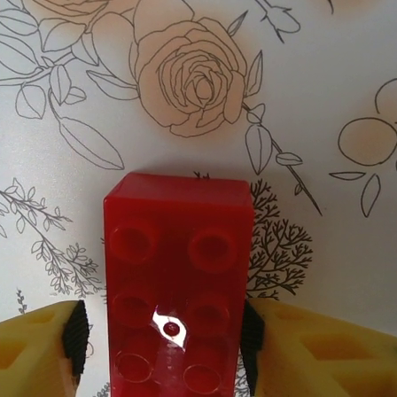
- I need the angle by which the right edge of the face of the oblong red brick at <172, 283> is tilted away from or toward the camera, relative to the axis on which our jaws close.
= 11 degrees toward the camera
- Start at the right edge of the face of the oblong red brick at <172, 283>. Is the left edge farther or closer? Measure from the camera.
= Farther
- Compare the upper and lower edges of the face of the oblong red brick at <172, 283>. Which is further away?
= The lower edge
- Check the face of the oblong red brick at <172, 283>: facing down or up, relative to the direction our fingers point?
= Up
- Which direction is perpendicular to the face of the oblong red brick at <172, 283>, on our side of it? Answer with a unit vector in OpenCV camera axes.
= (-0.08, 0.26, -0.96)
